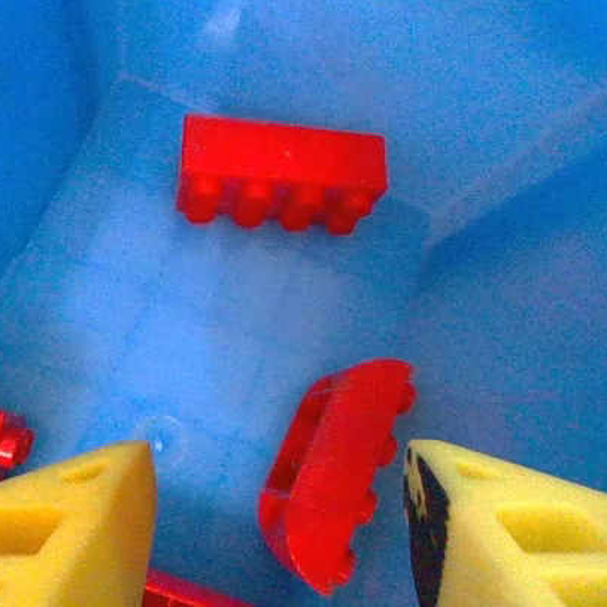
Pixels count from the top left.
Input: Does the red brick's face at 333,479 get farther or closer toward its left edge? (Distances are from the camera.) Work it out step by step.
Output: Normal (right, down, forward): [0.27, -0.25, -0.93]
Result: closer
